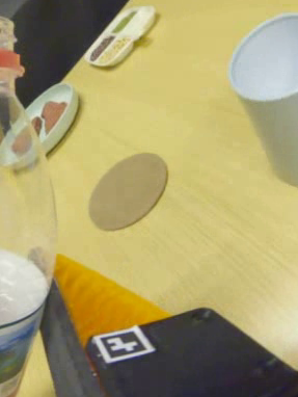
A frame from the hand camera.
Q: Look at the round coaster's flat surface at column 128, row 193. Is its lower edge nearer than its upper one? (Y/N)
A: Y
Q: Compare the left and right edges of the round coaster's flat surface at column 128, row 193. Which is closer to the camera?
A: Right
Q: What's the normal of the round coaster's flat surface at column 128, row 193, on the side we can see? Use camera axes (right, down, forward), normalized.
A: x=-0.51, y=-0.52, z=-0.68
